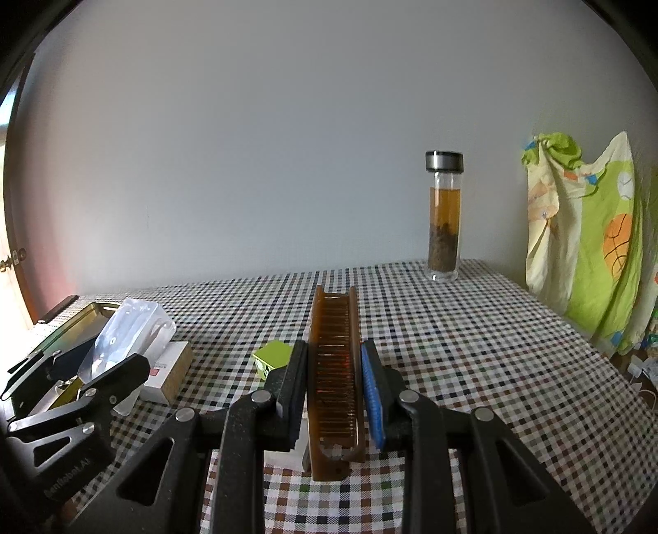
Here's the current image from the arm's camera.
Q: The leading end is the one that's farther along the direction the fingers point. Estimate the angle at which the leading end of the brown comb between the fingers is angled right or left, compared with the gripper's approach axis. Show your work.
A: Ends: upper <333, 286>; lower <335, 481>
Axis, lower to upper (right, down, forward): (0.00, -0.71, 0.70)
Fingers: (0.01, -0.20, 0.98)
Result: 1 deg left
